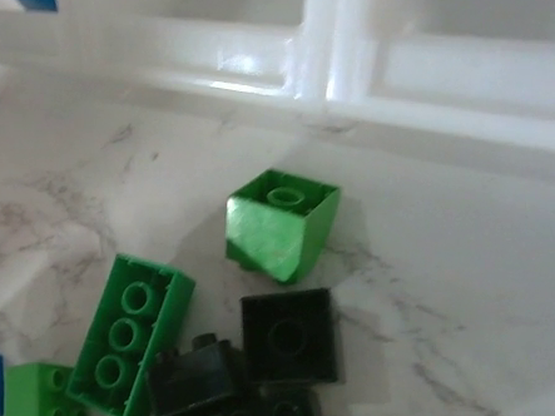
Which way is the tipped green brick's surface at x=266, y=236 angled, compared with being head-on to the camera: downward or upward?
down
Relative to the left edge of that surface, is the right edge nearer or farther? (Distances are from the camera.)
nearer
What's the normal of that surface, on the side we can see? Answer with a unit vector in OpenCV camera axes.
x=-0.46, y=0.39, z=-0.80
